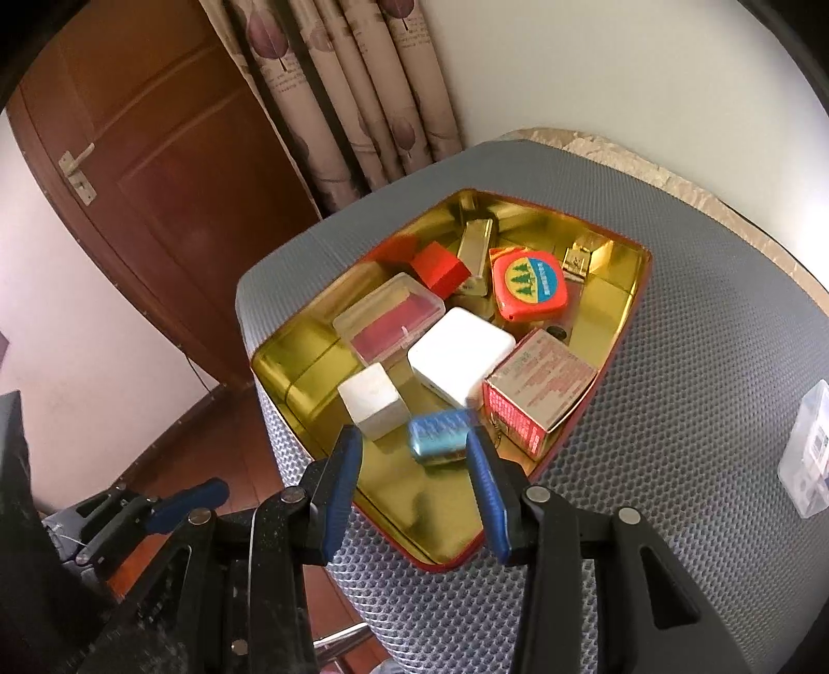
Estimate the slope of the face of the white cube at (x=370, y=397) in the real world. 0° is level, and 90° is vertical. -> 3°
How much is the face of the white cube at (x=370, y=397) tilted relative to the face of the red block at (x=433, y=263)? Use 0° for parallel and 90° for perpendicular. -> 14°
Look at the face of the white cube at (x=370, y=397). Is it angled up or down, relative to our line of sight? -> up
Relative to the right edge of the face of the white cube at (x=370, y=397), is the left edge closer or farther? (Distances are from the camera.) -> farther
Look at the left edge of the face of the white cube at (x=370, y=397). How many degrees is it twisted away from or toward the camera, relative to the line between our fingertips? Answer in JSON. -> {"direction": "away", "degrees": 13}
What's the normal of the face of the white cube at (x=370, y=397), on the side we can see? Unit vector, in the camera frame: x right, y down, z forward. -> (-0.21, -0.57, -0.80)
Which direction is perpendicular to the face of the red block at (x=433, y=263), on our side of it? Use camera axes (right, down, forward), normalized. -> (-0.44, -0.49, -0.75)
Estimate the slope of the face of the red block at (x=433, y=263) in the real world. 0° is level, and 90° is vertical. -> 14°
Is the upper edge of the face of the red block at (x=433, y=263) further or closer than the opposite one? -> further
